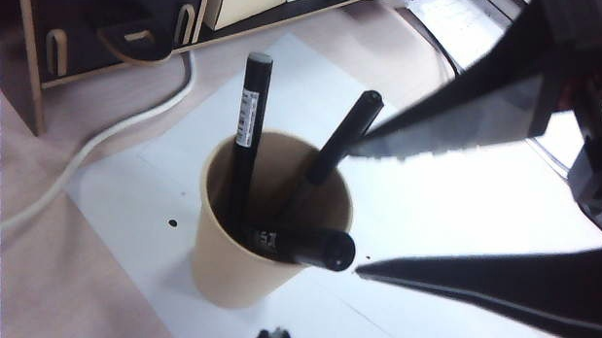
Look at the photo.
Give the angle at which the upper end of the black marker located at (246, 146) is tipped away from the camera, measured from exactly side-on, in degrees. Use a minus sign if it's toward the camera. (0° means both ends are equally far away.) -29
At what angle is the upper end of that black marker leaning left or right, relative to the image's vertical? Right by 10°
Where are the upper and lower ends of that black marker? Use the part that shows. (261, 53) and (230, 237)
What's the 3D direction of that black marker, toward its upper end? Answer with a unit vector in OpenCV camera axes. [0.21, -0.85, -0.48]
